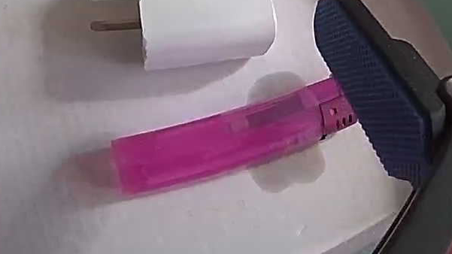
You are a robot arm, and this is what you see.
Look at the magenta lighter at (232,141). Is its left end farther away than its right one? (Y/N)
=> N
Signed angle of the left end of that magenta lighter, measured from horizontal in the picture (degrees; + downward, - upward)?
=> 17
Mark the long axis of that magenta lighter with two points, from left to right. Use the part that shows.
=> (111,171) and (349,98)
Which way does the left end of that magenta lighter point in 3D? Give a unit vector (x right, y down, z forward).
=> (-0.95, 0.28, -0.17)
